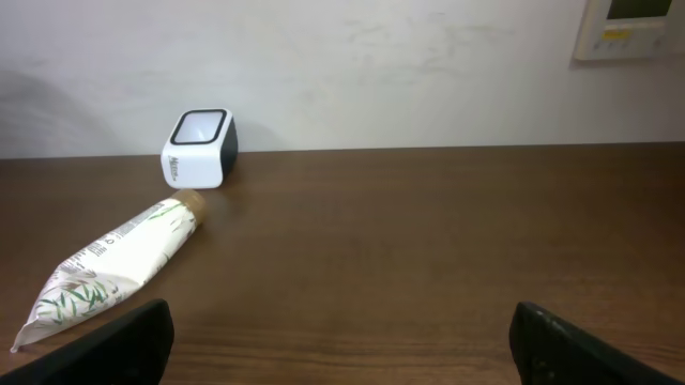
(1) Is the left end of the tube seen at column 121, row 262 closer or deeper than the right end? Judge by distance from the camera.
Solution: closer
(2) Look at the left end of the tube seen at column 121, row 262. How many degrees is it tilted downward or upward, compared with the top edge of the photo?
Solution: down by 38 degrees
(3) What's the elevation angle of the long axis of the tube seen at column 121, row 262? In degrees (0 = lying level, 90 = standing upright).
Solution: 1 degree
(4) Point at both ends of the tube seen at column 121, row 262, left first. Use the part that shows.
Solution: column 8, row 349 and column 202, row 197
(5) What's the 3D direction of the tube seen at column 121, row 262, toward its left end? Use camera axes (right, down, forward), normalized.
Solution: (-0.33, 0.50, -0.80)
